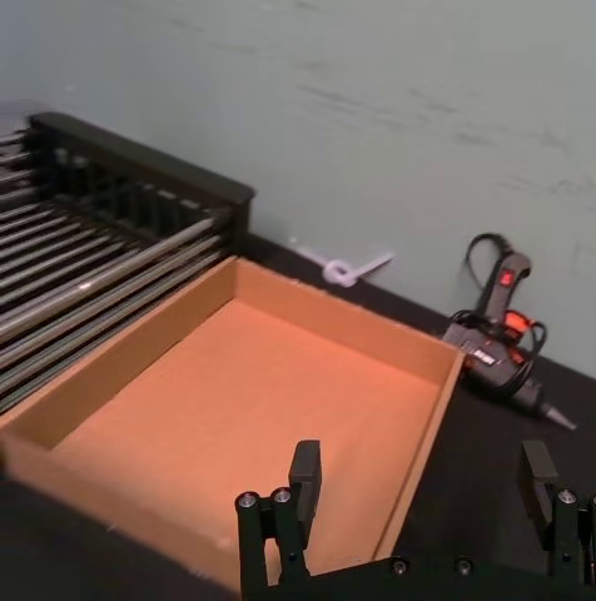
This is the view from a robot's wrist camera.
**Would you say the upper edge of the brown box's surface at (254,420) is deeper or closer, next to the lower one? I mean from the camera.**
Deeper.

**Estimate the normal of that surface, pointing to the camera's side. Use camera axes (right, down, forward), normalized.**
x=0.10, y=-0.80, z=-0.59

